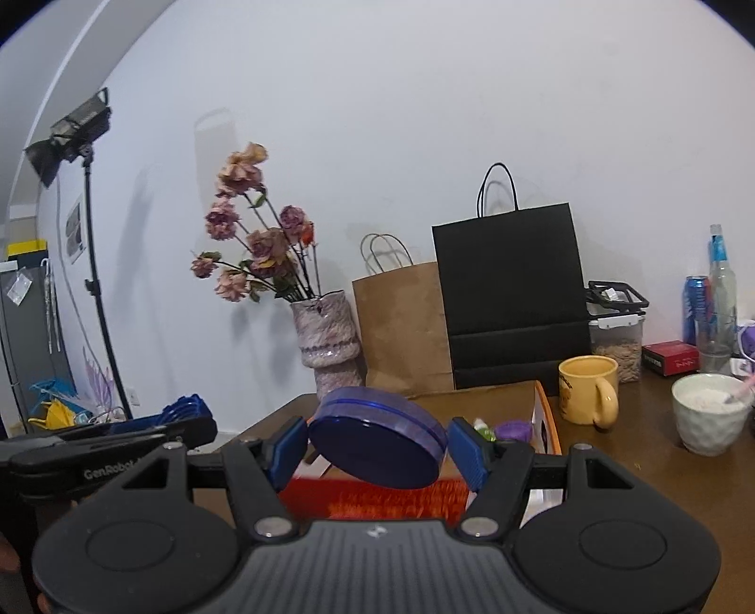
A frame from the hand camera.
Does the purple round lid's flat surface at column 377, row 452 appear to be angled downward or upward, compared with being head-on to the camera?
Downward.
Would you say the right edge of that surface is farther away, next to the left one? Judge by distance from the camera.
No.
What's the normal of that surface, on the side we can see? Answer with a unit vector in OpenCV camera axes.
(-0.29, 0.44, -0.85)
